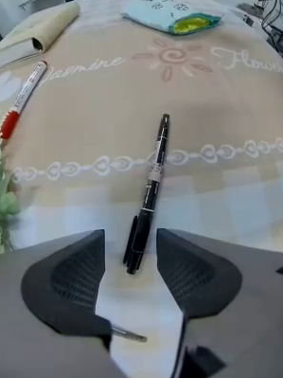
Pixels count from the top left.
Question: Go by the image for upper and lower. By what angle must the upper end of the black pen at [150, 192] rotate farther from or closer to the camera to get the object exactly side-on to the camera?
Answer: turn it 11 deg closer to the camera

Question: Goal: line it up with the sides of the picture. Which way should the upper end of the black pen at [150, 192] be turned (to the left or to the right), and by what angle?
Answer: turn it 14 deg left

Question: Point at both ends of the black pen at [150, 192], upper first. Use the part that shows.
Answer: [167, 114] and [128, 273]

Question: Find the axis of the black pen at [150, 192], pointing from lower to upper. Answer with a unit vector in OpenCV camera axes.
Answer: [0.25, -0.96, 0.15]

